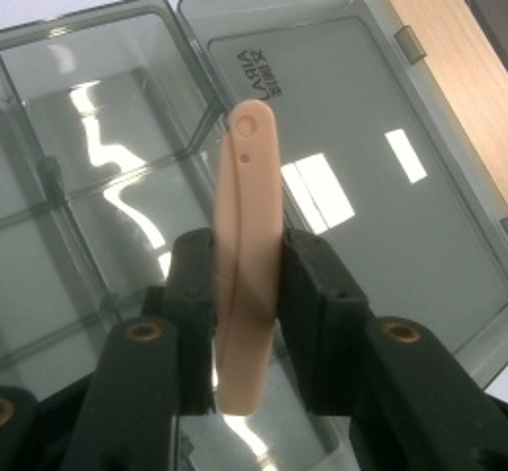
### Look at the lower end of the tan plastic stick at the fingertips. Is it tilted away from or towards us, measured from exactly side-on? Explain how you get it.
Ends: lower (240, 414); upper (254, 101)
Axis, upper to lower (right, down, forward): x=-0.05, y=0.96, z=0.28
Result: away from us

